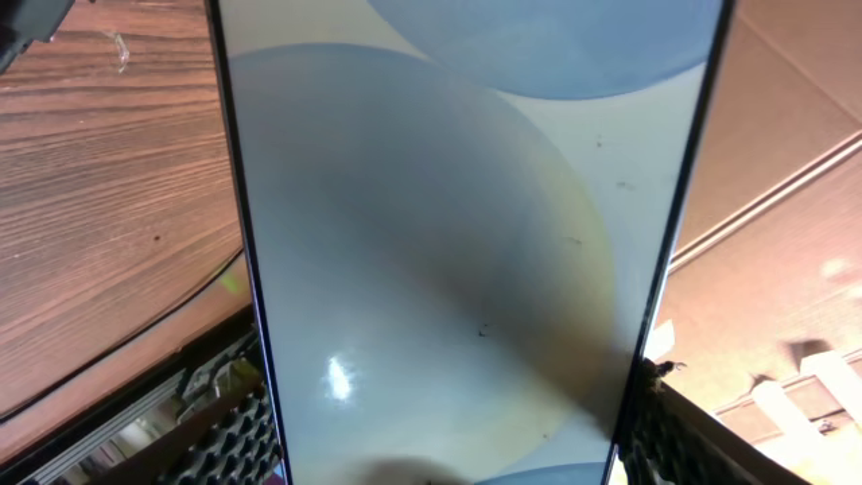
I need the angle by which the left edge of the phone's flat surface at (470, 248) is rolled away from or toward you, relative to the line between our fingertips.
toward me by 1 degree

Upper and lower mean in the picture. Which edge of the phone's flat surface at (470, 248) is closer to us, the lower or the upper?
the upper edge

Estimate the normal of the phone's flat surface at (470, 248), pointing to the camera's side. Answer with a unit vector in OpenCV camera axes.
(0.01, 0.37, -0.93)

